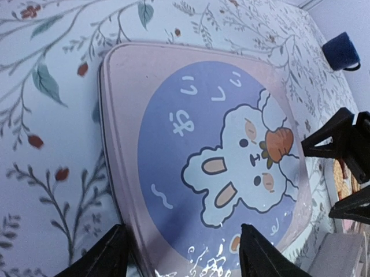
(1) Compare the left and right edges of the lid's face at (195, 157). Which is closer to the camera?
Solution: Left
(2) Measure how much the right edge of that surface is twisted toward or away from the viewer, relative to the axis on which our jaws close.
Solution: Away by 28°
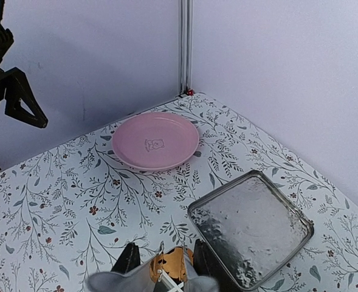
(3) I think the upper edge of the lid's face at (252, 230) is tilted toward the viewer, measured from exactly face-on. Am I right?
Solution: No
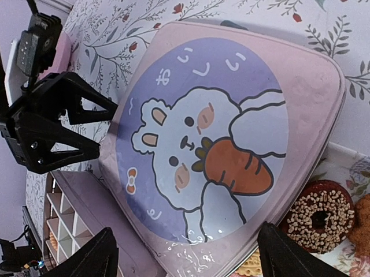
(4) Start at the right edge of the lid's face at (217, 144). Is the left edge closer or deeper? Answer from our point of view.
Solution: Deeper
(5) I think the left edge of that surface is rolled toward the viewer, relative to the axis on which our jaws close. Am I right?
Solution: No
